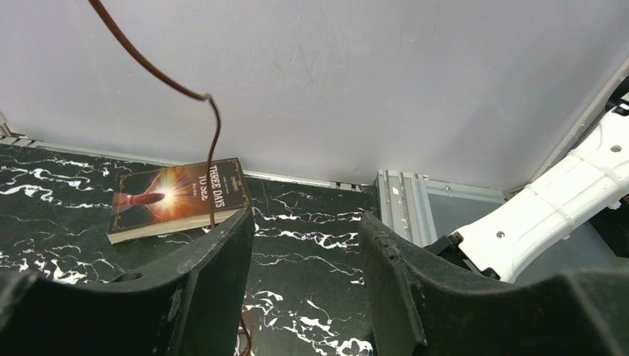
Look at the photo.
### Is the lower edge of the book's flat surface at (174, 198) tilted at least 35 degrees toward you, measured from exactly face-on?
Yes

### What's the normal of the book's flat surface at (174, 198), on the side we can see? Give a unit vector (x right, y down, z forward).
x=0.08, y=-0.78, z=-0.62

